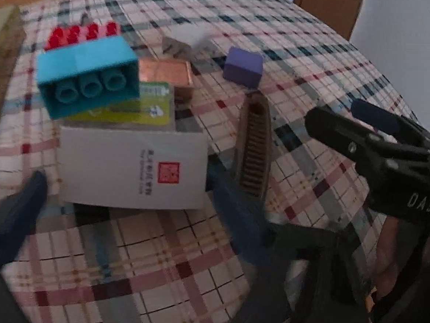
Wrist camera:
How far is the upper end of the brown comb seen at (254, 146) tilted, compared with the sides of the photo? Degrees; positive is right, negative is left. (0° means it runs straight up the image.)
2

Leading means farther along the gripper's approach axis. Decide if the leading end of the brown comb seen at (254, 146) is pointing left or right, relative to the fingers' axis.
right

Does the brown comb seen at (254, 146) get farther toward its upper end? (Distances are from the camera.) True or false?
true

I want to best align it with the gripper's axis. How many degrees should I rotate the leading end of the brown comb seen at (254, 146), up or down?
turn it down by 33°

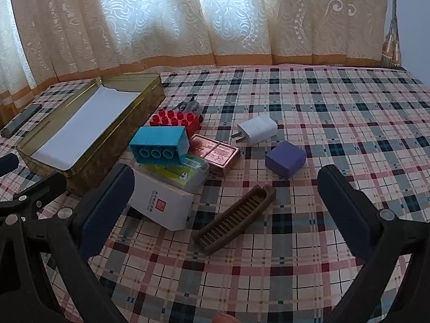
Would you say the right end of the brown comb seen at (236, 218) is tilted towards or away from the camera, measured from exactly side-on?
away from the camera

